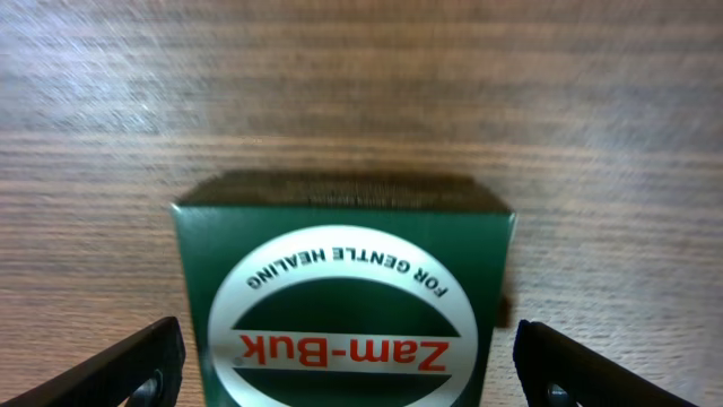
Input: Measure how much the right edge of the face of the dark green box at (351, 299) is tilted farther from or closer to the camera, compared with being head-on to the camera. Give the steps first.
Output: Normal (right, down, forward): x=-0.03, y=0.30, z=-0.95
Result: Closer to the camera by 4°.
